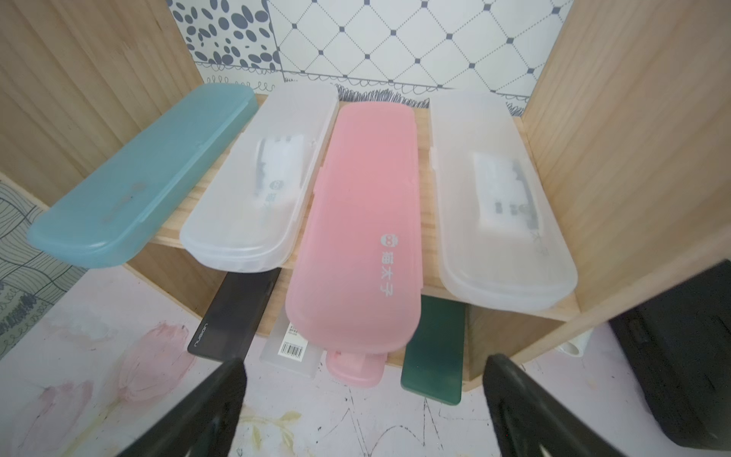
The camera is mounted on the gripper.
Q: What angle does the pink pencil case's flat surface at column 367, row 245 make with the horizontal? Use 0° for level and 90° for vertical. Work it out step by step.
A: Normal (right, down, forward): [-0.04, -0.64, -0.77]
Up: [-0.02, -0.61, -0.79]
Result: 3°.
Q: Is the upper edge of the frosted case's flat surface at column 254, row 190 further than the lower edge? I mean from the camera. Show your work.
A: Normal (right, down, forward): [-0.02, -0.60, -0.80]
Result: Yes.
